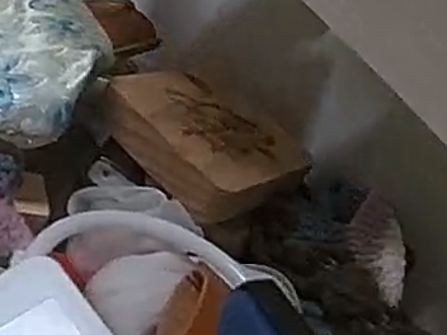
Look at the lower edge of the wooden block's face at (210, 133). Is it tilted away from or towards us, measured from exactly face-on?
towards

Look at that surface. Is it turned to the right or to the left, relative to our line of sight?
right

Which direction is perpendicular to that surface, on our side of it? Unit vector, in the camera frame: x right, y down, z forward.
x=0.50, y=-0.74, z=-0.45

